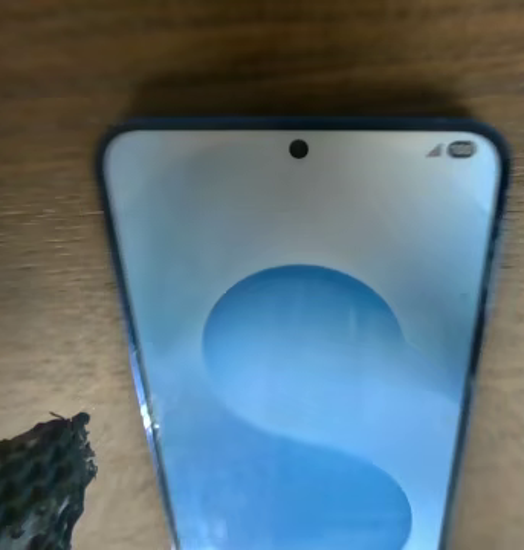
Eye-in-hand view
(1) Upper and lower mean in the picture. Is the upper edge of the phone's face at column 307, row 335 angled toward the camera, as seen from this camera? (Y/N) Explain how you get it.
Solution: Normal (right, down, forward): (-0.13, 0.42, -0.90)
Result: Y
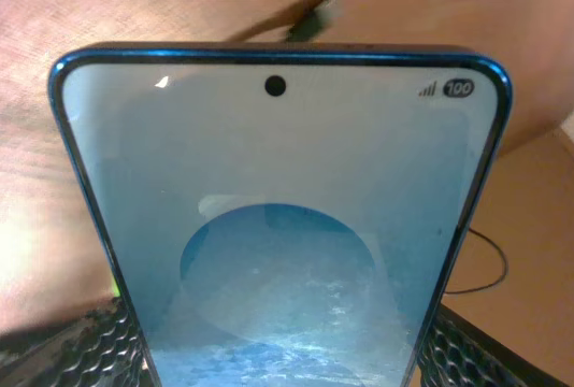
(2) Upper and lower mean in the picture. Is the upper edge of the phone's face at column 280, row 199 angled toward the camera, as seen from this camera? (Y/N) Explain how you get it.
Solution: Normal (right, down, forward): (-0.02, 0.53, -0.85)
Result: Y
